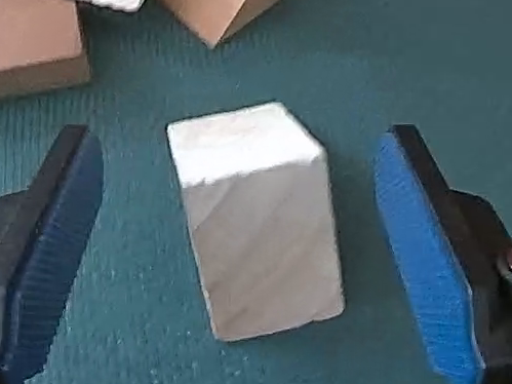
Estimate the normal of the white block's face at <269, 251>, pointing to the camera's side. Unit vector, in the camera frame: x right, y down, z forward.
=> (0.15, 0.46, -0.88)
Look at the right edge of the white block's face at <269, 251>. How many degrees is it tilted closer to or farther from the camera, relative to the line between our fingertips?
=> Farther by 7°
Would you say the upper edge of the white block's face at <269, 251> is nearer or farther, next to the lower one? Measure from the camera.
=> Nearer
